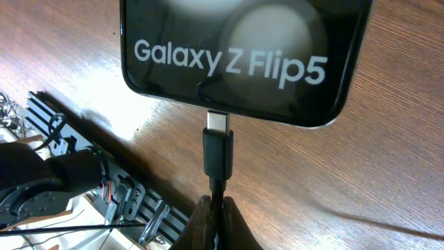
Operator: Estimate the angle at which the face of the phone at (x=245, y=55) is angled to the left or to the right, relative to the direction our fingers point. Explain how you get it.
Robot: Normal (right, down, forward): [-0.36, 0.25, -0.90]
Fingers: [0.00, -0.42, 0.91]
Result: 21 degrees left
